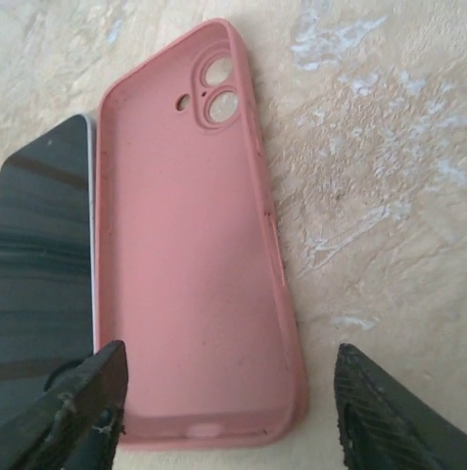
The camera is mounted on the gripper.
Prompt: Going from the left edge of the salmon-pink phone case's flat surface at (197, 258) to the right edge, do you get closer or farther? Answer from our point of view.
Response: closer

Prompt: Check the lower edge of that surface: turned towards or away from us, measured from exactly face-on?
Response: towards

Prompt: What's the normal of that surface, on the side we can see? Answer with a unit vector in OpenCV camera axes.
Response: (-0.49, -0.26, -0.83)

